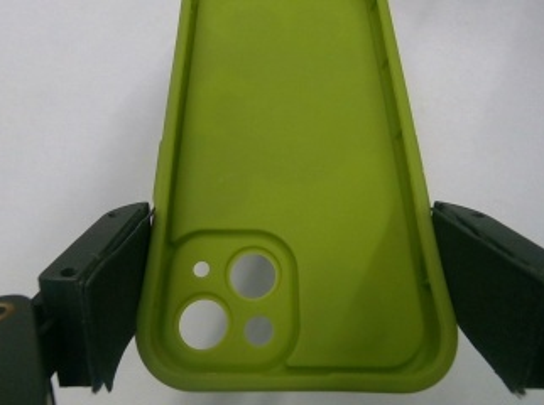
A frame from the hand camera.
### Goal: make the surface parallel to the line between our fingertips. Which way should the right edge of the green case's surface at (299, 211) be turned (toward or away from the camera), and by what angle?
0°

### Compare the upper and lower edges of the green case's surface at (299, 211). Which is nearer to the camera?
The lower edge

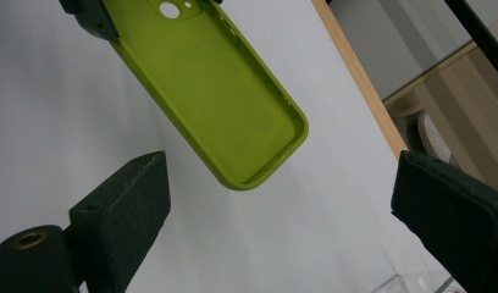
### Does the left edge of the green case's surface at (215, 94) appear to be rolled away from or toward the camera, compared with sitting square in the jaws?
Toward the camera

